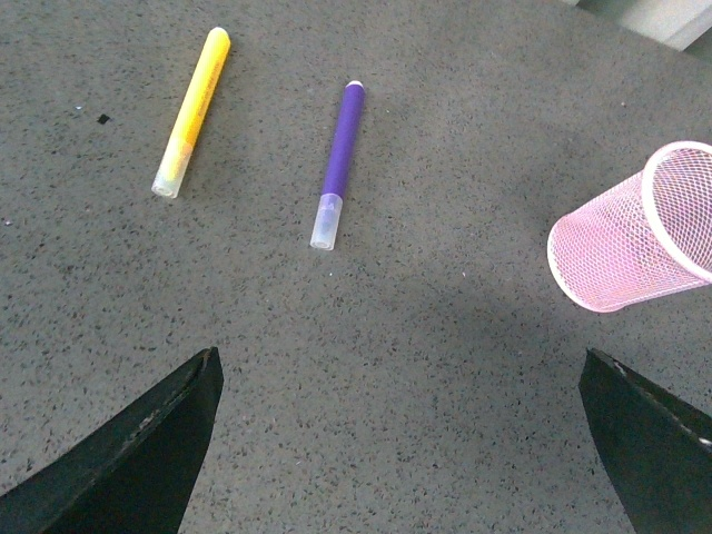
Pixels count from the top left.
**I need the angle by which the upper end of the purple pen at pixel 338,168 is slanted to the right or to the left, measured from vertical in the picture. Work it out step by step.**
Ends: upper 357,81; lower 320,249
Result: 12 deg right

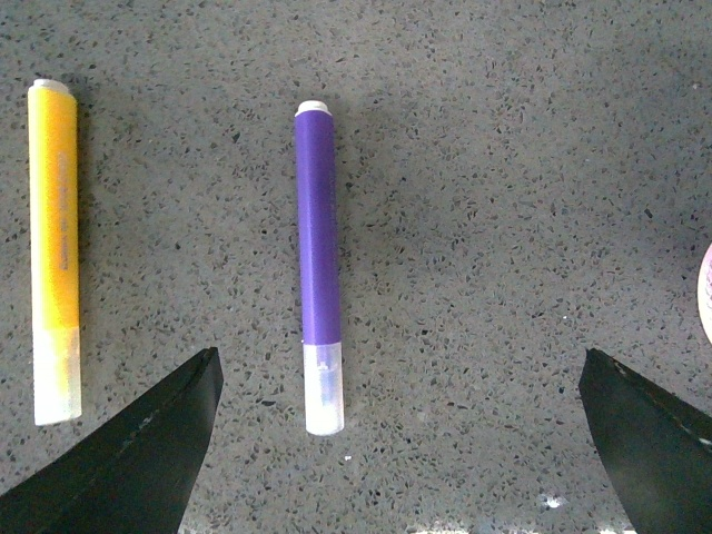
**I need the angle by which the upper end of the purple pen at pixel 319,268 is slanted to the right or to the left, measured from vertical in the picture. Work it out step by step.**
Ends: upper 311,101; lower 328,434
Result: 3 deg left

